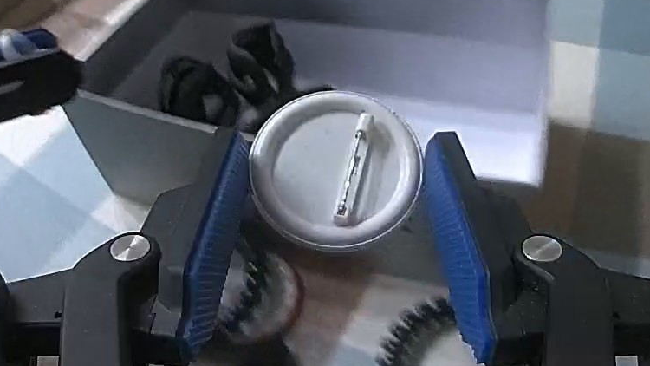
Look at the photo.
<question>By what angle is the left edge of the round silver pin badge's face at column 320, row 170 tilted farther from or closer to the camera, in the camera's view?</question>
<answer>Farther from the camera by 4°.</answer>
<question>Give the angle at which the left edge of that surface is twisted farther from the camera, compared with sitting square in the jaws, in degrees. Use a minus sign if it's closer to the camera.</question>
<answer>3</answer>
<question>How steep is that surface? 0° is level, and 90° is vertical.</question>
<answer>19°.</answer>
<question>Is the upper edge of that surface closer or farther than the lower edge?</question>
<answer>Farther.</answer>
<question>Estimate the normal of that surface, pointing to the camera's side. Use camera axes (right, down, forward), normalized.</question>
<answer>(-0.06, -0.34, -0.94)</answer>
